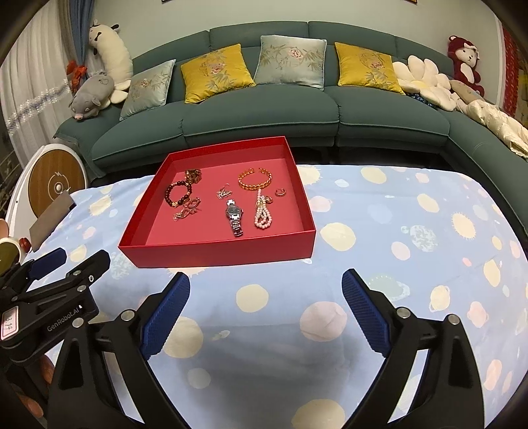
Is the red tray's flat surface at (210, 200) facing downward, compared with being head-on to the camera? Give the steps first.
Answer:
Normal (right, down, forward): [-0.09, -0.69, -0.71]
Result: no
